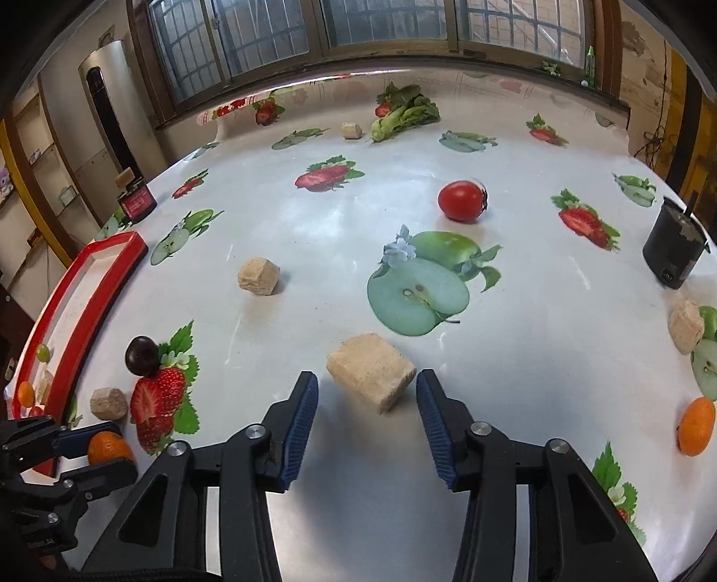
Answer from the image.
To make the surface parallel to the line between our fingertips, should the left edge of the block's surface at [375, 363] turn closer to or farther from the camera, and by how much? Turn it farther from the camera by 3 deg
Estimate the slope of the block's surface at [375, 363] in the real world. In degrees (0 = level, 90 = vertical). 12 deg
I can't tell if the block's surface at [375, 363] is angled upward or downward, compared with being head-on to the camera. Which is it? Up
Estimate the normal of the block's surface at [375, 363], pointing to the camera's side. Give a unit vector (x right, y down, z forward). (0.05, -0.71, -0.71)
